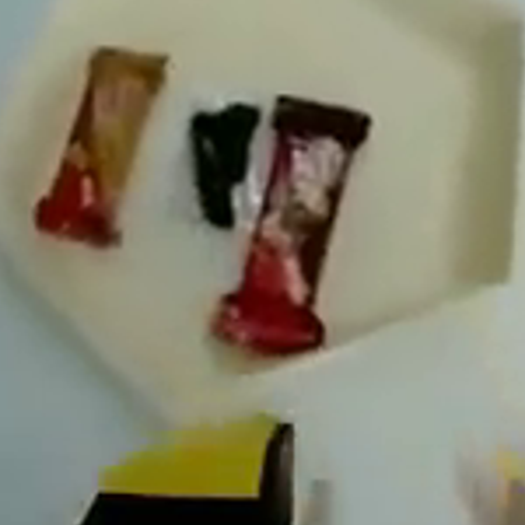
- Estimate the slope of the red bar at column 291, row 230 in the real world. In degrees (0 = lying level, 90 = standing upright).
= 2 degrees
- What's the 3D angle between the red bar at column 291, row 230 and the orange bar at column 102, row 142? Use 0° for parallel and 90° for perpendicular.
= 7 degrees
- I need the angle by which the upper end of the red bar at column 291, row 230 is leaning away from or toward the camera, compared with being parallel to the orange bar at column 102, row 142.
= toward the camera by 5 degrees
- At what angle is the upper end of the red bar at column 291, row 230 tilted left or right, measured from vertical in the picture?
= right by 14 degrees
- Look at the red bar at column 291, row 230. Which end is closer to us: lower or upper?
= the lower end
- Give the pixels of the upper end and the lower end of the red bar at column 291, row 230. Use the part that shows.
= column 324, row 104 and column 260, row 357
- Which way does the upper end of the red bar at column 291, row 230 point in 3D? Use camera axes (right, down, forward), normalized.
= (0.25, -0.92, 0.31)
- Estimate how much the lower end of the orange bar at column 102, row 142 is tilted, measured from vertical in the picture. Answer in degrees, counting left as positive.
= 18
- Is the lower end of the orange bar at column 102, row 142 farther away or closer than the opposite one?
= closer
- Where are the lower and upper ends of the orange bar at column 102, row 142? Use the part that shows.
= column 72, row 240 and column 137, row 45
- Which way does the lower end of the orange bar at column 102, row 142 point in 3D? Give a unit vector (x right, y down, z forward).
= (-0.16, 0.91, -0.39)
